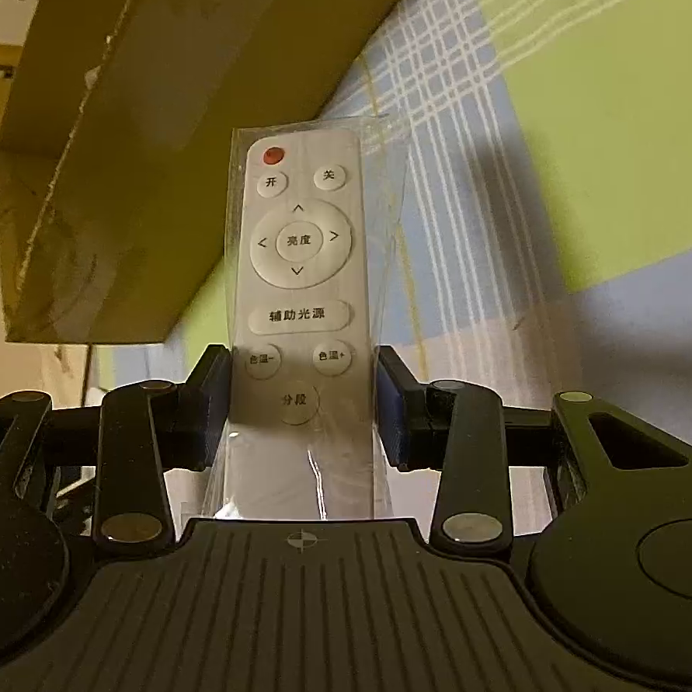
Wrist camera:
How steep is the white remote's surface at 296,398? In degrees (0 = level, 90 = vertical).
43°
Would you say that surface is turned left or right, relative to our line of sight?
Left
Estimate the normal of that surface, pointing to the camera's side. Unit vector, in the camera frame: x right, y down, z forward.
[-0.08, -0.17, -0.98]
